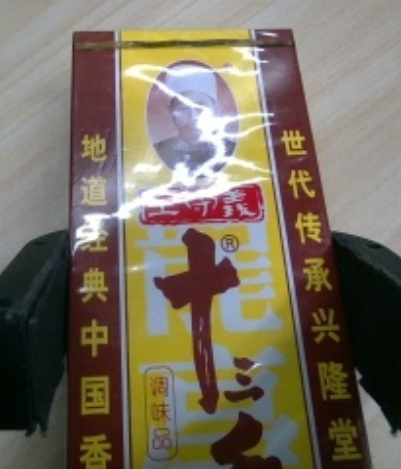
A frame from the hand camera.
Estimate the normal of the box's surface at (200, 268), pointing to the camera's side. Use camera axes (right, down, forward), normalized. [0.13, -0.29, -0.95]
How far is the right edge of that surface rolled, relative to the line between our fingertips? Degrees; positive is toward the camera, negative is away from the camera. -3
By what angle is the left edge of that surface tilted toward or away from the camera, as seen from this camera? toward by 7°
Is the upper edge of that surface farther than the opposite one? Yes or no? yes
